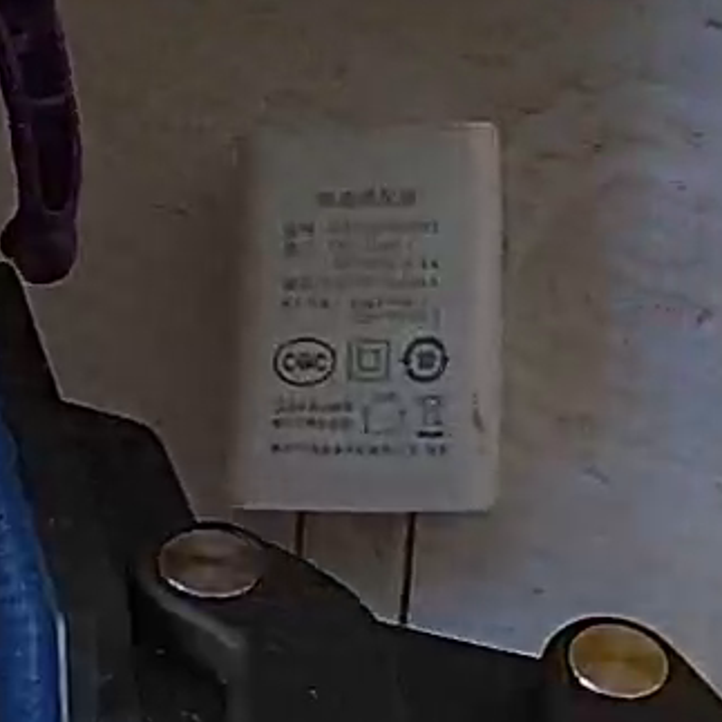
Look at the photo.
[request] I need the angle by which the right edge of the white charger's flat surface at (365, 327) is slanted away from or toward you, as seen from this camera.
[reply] 5 degrees toward.
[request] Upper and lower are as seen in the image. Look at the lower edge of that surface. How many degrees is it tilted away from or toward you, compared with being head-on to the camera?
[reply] 1 degree toward.
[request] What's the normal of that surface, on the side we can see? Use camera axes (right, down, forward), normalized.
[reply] x=-0.09, y=0.01, z=-1.00
